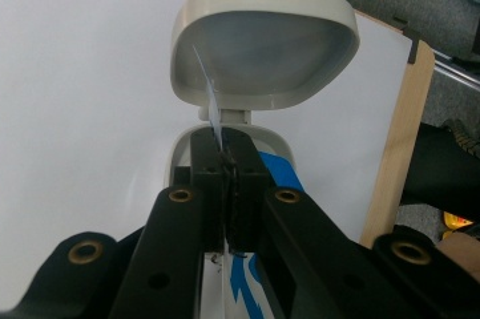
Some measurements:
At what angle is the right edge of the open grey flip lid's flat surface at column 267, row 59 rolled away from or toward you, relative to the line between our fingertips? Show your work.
Normal (right, down, forward): (0.03, 0.97, -0.25)
Line between the fingertips: (0.99, 0.00, 0.14)
Result: 0°
